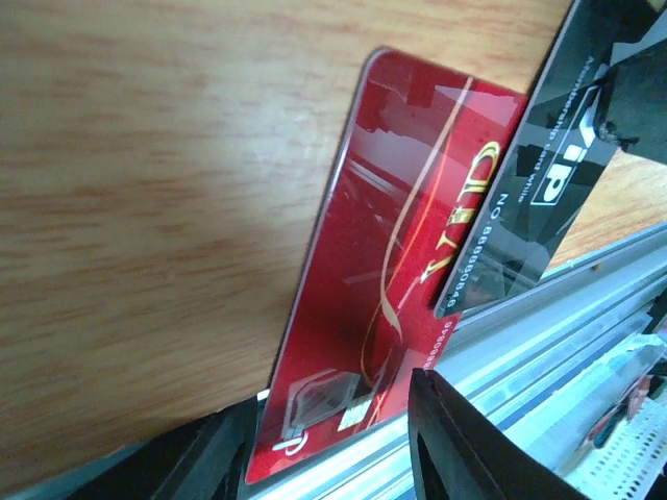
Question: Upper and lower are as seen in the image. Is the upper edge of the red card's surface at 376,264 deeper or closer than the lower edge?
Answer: Closer.

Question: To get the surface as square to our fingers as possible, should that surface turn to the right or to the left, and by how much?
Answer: Turn it 35° to the left.

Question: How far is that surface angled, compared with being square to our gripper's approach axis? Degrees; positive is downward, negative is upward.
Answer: 12

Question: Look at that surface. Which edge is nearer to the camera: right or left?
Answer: The left edge.

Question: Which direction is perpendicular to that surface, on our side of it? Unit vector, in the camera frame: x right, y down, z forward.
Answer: [0.56, 0.51, -0.65]

